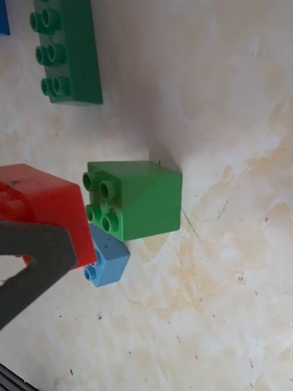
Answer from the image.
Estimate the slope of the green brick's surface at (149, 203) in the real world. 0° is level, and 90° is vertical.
88 degrees
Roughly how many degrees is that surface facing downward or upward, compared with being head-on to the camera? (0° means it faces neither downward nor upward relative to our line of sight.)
down by 15 degrees
